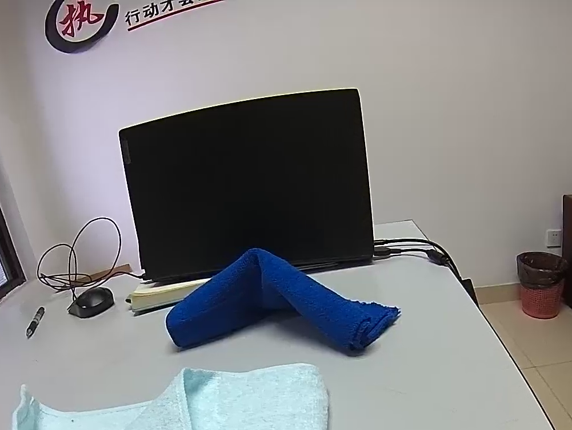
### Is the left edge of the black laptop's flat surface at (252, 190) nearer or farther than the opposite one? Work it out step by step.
Normal (right, down, forward): x=-0.08, y=0.16, z=-0.98
Result: Farther.

